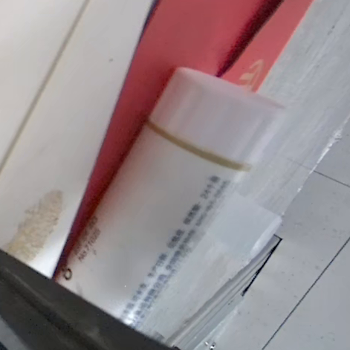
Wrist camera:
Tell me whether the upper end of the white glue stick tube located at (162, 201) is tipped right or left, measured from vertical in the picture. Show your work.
Ends: upper (234, 84); lower (97, 310)
Result: right
